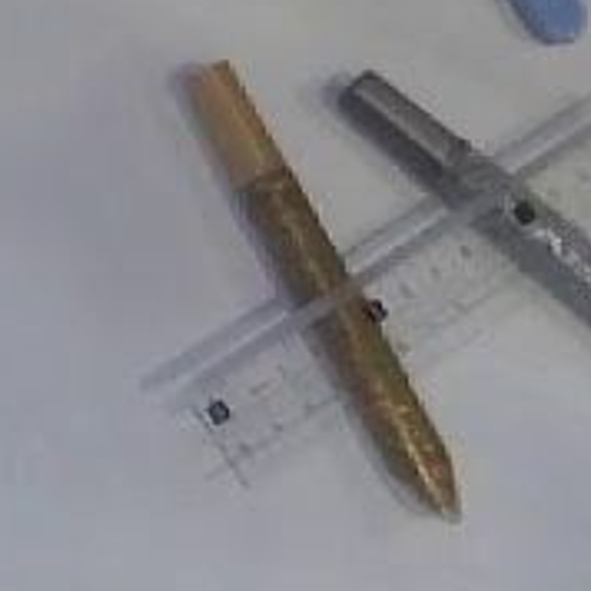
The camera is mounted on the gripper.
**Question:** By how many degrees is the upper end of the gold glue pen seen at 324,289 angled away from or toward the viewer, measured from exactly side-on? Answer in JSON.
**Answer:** {"direction": "none", "degrees": 0}

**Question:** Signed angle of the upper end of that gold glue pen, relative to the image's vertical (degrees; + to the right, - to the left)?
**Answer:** -29

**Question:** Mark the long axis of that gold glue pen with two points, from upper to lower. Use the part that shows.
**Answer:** 202,71 and 452,517

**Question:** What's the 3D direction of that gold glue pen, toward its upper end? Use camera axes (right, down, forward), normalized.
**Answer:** x=-0.46, y=-0.89, z=0.01

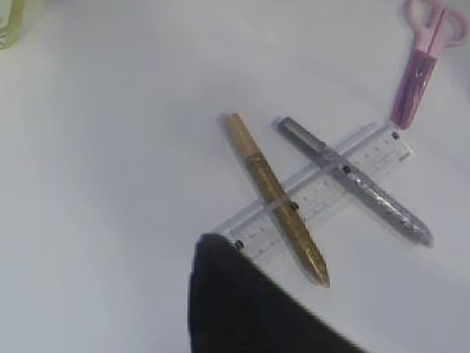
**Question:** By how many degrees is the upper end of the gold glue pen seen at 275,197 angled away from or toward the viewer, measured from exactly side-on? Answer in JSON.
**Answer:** {"direction": "none", "degrees": 0}

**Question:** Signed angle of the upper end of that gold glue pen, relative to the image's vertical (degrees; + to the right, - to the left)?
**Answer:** -30

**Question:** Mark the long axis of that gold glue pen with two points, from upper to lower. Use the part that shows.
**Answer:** 229,116 and 326,286

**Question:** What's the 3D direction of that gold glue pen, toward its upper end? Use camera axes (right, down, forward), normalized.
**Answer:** x=-0.46, y=-0.89, z=0.06

